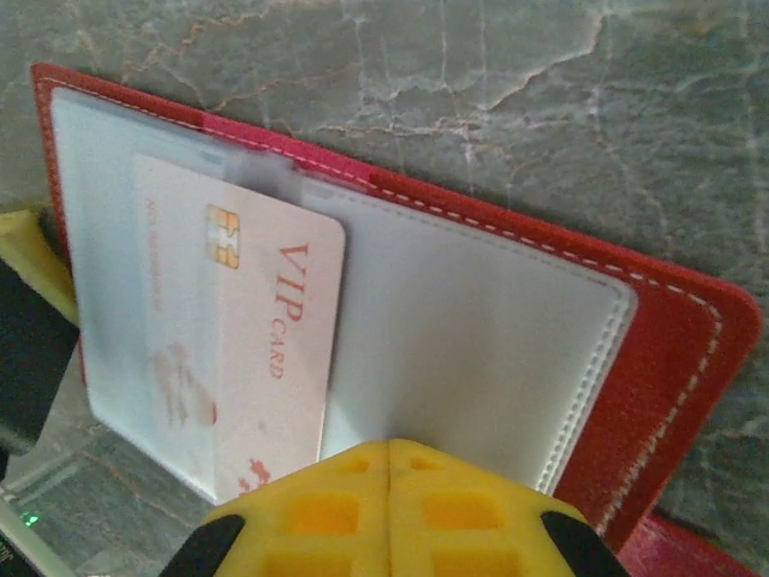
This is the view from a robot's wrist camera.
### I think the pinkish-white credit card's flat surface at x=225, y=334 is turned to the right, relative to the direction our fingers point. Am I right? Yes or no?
no

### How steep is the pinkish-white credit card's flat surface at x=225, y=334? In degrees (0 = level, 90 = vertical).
3 degrees

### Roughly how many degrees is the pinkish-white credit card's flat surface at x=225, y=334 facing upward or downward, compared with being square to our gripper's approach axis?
up by 8 degrees

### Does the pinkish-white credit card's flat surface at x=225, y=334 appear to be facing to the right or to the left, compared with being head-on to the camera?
left

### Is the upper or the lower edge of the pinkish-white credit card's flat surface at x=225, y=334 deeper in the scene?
lower

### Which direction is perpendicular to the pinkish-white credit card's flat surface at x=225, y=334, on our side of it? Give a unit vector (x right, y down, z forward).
(-0.47, 0.28, -0.84)

